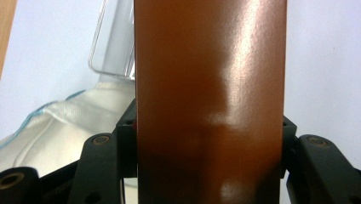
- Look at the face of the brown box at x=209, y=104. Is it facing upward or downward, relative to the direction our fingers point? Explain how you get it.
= Normal (right, down, forward): (-0.02, 0.08, -1.00)
Fingers: (0.00, -0.30, 0.95)
Result: up
